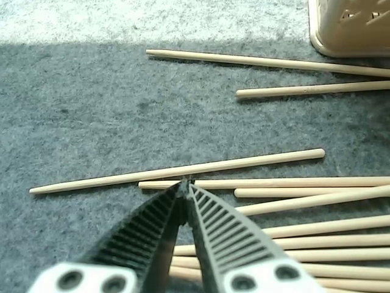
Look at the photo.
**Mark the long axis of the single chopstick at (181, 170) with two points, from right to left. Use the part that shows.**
(324, 152) and (29, 191)

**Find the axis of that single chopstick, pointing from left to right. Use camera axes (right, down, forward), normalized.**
(0.99, -0.14, -0.09)

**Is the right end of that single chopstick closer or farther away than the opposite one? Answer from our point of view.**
Closer.

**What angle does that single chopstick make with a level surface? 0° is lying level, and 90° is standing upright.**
0°.

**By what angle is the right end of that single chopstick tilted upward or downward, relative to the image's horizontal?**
Up by 8°.

